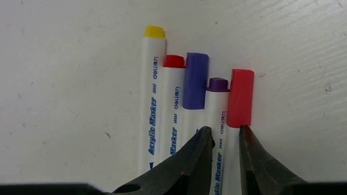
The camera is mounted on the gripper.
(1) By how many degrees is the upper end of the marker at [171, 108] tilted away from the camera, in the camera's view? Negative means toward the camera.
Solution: -6
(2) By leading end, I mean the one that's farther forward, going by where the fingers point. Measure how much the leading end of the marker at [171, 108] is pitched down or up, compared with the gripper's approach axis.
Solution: Up by 43°.
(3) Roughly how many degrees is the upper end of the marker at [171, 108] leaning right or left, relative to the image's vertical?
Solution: Right by 2°.
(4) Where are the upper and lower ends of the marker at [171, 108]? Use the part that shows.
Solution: [172, 54] and [169, 162]
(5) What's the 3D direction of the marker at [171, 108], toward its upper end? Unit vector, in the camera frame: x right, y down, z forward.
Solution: x=0.03, y=-1.00, z=-0.07
